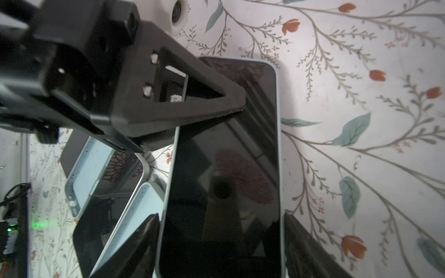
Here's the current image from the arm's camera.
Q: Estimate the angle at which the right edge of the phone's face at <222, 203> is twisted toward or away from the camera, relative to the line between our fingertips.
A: 2° away
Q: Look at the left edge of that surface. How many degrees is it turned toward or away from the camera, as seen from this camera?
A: 3° toward
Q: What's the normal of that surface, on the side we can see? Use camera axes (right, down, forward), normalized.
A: (0.06, -0.36, -0.93)
